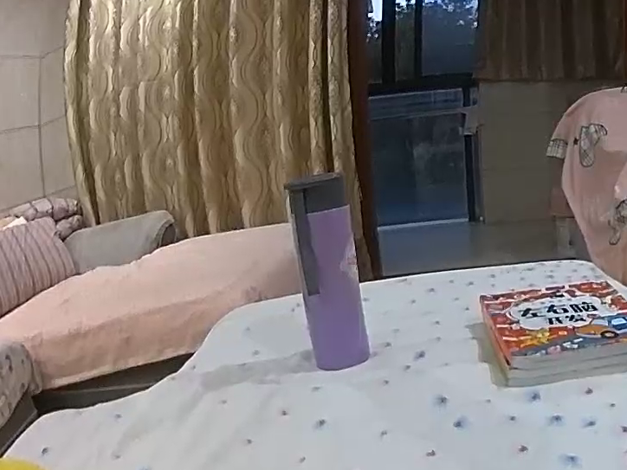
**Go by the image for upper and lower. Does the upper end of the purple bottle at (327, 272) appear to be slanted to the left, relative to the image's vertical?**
Yes.

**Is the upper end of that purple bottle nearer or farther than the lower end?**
Nearer.

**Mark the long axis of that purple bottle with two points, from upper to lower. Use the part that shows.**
(313, 175) and (347, 368)

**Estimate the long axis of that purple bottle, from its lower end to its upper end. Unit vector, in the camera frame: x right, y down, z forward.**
x=-0.18, y=-0.96, z=-0.20

